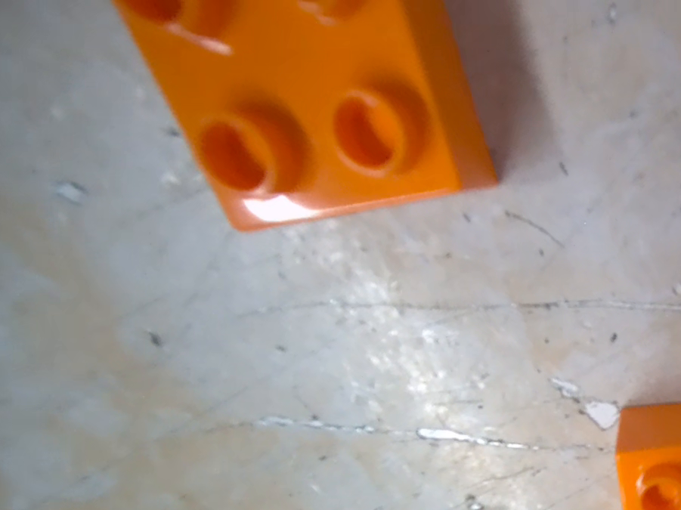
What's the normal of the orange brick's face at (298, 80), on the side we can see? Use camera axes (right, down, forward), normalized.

x=-0.45, y=0.24, z=-0.86

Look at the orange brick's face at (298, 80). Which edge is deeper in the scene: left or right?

Left.

